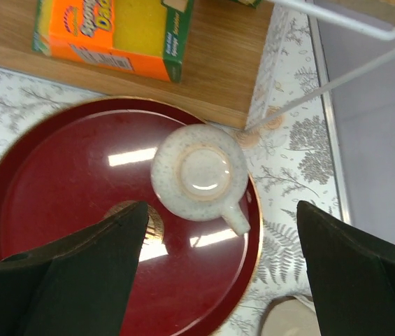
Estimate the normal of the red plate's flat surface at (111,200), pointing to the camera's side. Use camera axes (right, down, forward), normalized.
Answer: [0.08, 0.03, -1.00]
